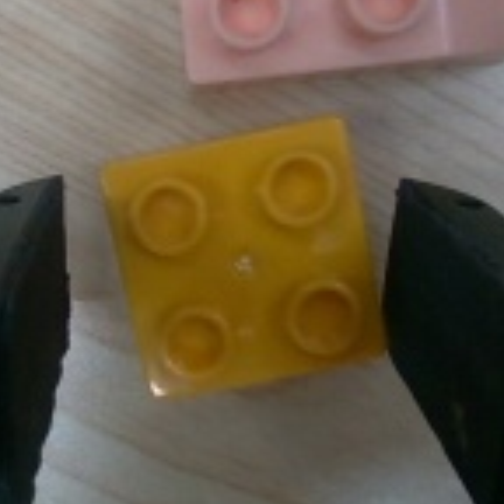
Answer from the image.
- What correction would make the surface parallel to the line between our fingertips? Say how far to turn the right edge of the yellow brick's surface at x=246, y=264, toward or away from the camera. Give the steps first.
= Normal (right, down, forward): x=0.11, y=0.15, z=-0.98
Line between the fingertips: x=0.99, y=0.00, z=0.14
Result: Turn it 1° away from the camera
